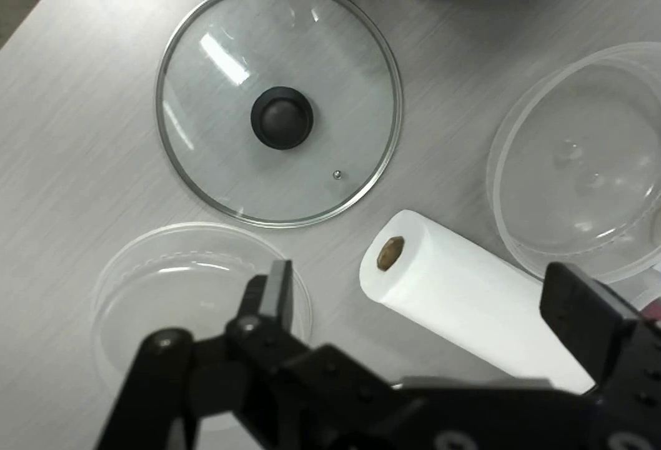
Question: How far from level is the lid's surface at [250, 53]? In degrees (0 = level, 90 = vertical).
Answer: 1°

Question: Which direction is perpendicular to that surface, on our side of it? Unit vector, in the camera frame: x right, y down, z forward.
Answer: [0.12, 0.39, -0.91]

